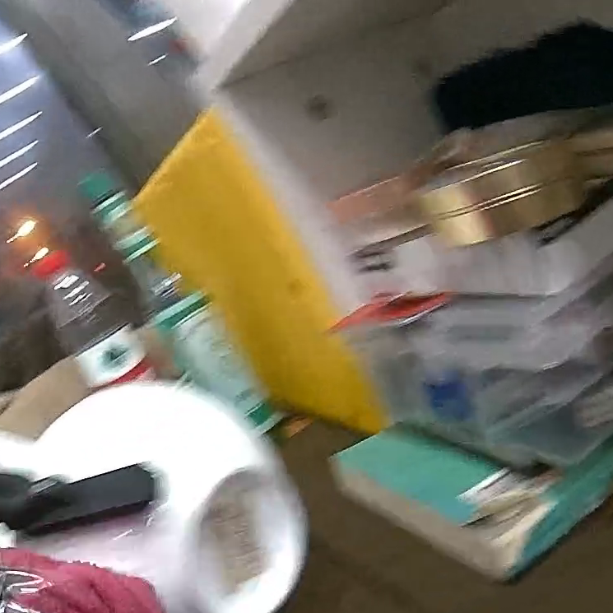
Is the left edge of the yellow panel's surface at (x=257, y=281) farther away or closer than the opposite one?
Farther away
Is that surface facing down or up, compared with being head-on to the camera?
Down
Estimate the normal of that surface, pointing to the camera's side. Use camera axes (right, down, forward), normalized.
[-0.75, 0.44, -0.49]
